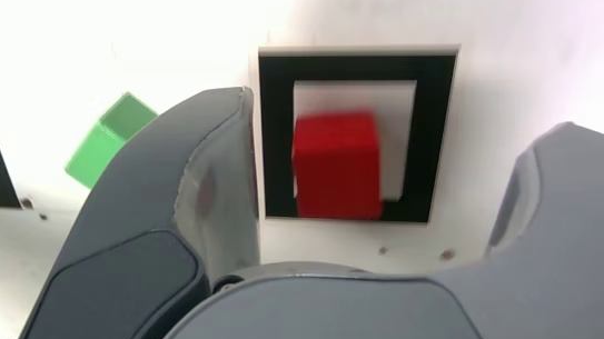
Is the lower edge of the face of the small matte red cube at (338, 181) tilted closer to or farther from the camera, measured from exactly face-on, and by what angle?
34 deg farther from the camera
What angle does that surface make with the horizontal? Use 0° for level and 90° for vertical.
1 deg
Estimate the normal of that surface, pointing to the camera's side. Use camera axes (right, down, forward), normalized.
[-0.02, 0.54, -0.84]
